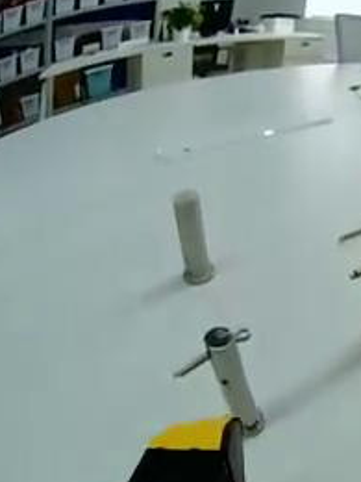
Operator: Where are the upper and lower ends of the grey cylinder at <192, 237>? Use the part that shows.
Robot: <185, 190> and <201, 284>
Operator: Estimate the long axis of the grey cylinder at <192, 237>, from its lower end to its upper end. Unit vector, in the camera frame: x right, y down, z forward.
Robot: x=-0.18, y=-0.85, z=-0.50
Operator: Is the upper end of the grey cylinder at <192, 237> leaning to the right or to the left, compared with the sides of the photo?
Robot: to the left
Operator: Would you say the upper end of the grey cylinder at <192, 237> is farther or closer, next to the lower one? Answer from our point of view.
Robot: closer
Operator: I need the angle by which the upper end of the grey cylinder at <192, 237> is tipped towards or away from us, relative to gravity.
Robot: 1 deg away from us
